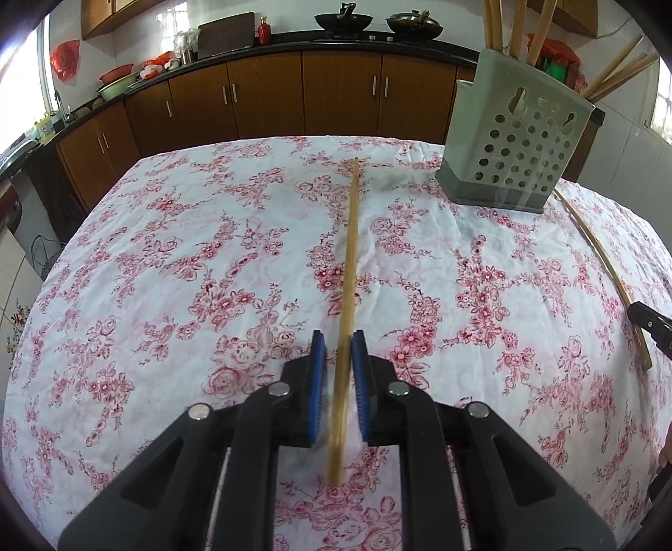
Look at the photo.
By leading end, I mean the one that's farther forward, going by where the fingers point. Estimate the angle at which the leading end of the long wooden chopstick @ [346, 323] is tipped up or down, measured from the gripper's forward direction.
36° up.

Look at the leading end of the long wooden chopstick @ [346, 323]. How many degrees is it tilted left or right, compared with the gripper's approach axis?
6° right.

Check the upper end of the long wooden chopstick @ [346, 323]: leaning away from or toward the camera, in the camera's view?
Away from the camera.

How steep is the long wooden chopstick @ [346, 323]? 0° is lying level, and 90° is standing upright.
0°.

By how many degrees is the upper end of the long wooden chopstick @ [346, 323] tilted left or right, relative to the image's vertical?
4° right.

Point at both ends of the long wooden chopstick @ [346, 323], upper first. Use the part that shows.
[356, 157] and [332, 486]

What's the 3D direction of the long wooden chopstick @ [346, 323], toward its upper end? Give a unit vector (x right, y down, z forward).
x=0.08, y=-0.78, z=0.62

